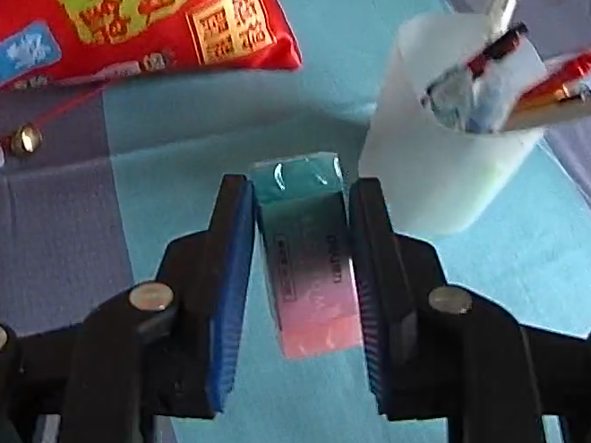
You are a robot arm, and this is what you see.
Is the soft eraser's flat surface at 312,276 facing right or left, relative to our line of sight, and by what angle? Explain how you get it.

Normal (right, down, forward): x=-0.01, y=0.33, z=-0.94
Result: right by 2°

